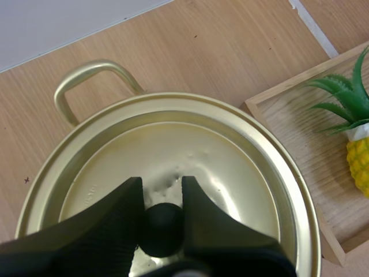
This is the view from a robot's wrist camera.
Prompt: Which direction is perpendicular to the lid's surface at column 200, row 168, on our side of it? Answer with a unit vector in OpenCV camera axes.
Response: x=-0.03, y=-0.21, z=-0.98

